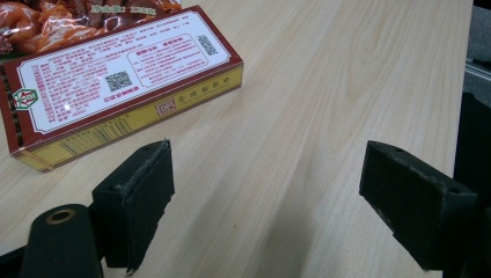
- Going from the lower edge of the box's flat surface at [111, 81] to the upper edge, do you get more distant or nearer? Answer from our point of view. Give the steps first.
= Normal (right, down, forward): [0.08, -0.45, -0.89]
Result: More distant.
